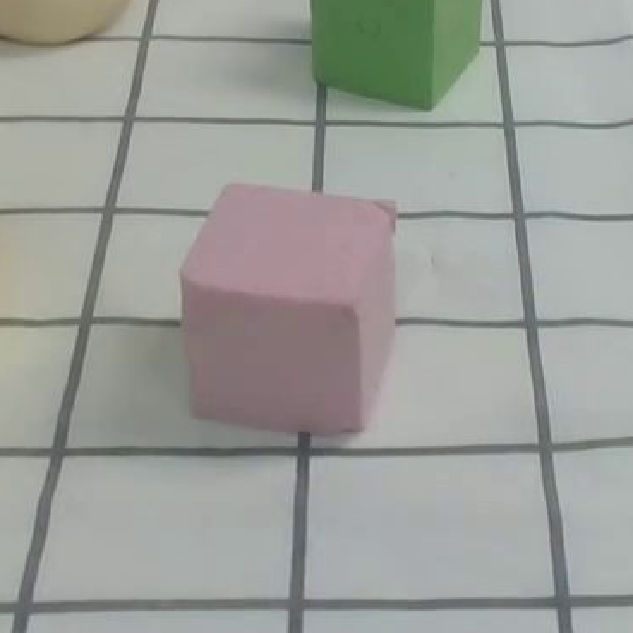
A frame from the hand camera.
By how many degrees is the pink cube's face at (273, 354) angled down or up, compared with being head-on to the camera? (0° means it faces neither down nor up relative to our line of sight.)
40° down
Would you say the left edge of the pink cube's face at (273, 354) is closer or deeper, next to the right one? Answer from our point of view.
deeper
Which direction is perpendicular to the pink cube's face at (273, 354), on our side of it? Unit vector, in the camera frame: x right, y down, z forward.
[-0.24, 0.60, -0.77]
